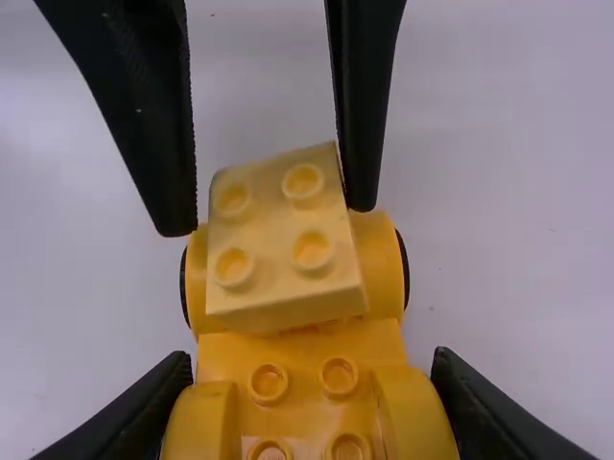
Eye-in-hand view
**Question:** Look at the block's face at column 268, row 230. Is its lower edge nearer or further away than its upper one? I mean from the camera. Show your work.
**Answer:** Normal (right, down, forward): x=-0.18, y=-0.41, z=-0.89
Result: Nearer.

